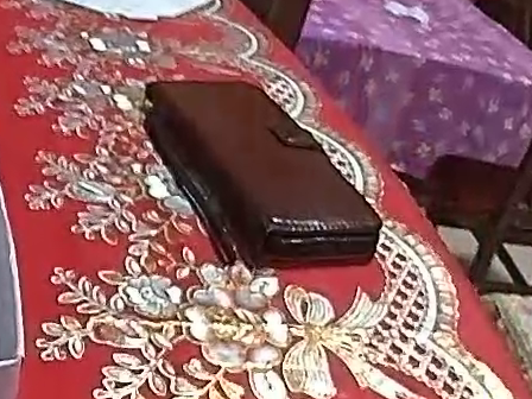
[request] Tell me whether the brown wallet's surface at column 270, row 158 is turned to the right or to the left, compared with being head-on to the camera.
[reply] to the right
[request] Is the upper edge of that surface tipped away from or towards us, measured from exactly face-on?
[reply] away from us
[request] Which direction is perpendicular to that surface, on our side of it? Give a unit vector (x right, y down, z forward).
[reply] [0.24, -0.84, -0.49]
